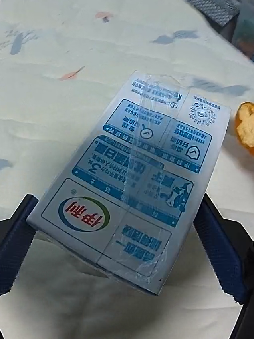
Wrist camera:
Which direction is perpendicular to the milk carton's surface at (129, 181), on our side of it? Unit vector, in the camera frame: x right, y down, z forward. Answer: x=0.06, y=-0.41, z=-0.91
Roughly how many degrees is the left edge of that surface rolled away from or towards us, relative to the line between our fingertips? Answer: 0 deg.
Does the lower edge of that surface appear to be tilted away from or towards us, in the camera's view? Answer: Towards.
